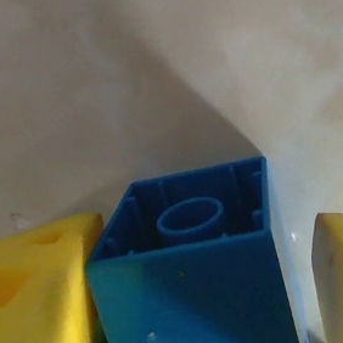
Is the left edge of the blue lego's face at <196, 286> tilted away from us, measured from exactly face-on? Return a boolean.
true
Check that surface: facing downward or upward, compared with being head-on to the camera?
down
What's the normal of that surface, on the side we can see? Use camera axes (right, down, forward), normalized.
[-0.19, 0.39, -0.90]
